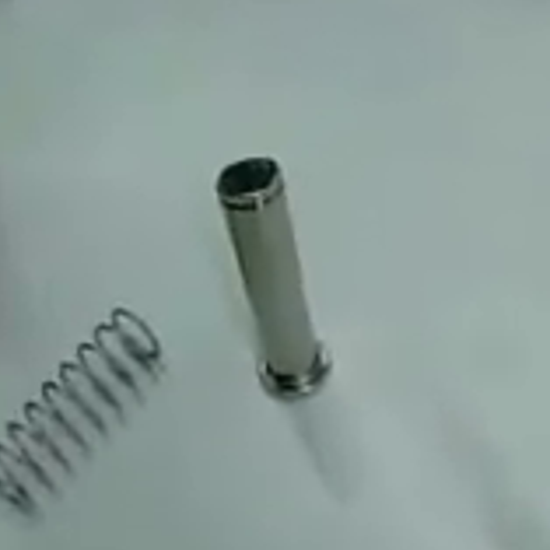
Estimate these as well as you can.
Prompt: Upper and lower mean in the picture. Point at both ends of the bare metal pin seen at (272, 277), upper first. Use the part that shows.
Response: (244, 159) and (301, 396)

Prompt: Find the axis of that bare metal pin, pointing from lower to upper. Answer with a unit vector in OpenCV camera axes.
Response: (-0.16, -0.67, -0.73)

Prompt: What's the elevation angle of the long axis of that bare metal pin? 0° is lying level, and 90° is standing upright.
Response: 88 degrees

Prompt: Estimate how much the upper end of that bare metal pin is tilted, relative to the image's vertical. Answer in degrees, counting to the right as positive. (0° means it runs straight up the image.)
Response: -13

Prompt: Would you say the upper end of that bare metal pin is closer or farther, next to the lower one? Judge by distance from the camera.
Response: Closer

